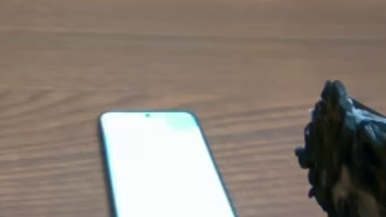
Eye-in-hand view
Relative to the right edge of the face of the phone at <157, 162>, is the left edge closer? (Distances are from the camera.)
yes

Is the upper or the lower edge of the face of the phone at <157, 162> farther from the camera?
the upper edge

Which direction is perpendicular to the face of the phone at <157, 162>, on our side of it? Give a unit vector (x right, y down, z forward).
(0.18, -0.76, -0.63)

